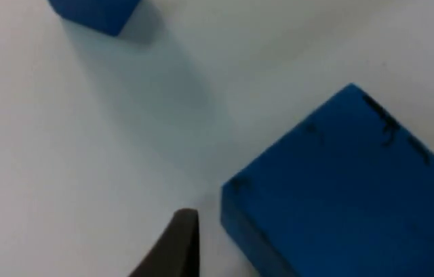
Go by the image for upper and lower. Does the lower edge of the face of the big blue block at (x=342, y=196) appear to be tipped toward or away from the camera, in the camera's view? Toward.
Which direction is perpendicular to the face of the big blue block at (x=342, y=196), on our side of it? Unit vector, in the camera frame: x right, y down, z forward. [-0.02, -0.38, -0.92]
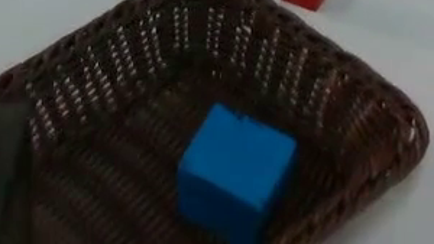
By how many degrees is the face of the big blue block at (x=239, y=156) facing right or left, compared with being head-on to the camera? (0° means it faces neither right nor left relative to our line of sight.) Right by 4 degrees.
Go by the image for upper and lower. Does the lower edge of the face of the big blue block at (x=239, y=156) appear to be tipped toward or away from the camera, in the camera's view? Toward.
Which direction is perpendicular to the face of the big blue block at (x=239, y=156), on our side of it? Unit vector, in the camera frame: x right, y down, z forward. [0.04, -0.59, -0.81]
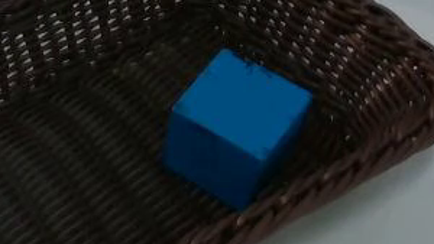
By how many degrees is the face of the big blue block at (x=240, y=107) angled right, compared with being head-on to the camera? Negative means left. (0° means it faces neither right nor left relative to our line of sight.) 12
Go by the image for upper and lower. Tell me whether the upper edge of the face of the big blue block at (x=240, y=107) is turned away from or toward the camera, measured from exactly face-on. Away.
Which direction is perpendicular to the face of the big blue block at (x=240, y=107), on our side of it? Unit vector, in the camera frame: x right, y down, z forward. [0.14, -0.59, -0.79]
